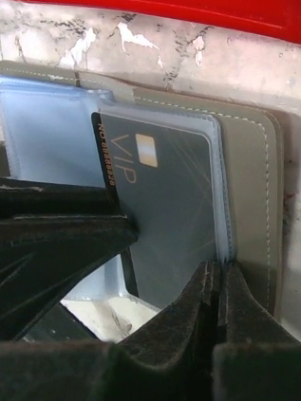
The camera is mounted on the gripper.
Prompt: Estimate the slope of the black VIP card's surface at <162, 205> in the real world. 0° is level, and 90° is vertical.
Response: 5°

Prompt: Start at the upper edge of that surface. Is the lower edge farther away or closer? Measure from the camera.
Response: farther away

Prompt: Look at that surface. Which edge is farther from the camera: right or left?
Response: left

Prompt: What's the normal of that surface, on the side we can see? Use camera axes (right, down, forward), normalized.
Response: [-0.67, 0.36, -0.64]

